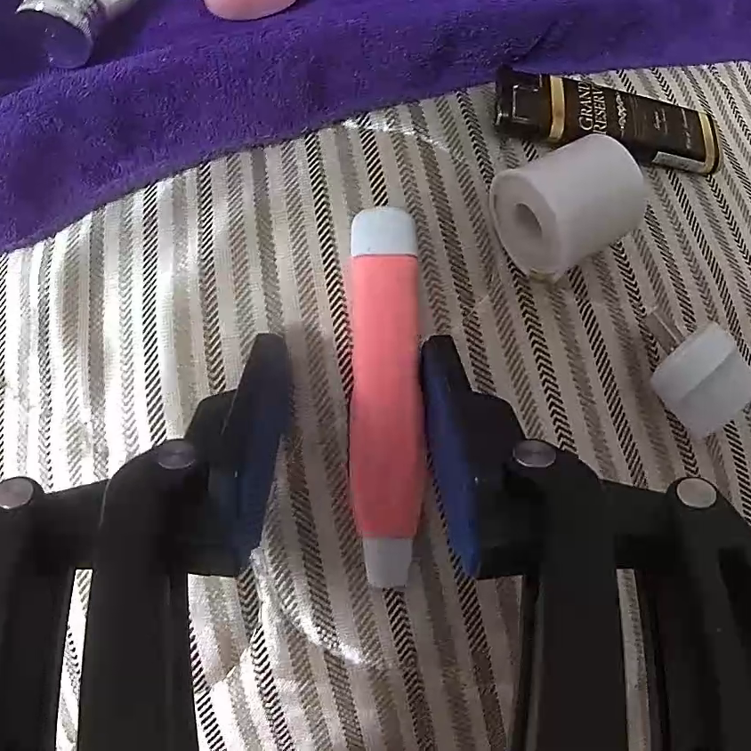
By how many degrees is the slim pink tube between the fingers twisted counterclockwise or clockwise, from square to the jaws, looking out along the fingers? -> 0°
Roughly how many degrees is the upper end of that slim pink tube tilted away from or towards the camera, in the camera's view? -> 3° away
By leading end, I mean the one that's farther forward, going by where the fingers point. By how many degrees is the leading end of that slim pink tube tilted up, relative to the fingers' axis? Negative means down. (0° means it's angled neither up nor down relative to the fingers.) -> 52
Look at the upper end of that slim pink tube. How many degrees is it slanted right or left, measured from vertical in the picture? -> 1° left
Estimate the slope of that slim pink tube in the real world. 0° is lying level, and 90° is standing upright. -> 6°
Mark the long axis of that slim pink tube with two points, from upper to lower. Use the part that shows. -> (380, 206) and (385, 589)
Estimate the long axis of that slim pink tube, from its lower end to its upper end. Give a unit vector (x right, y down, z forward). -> x=-0.01, y=-1.00, z=0.10
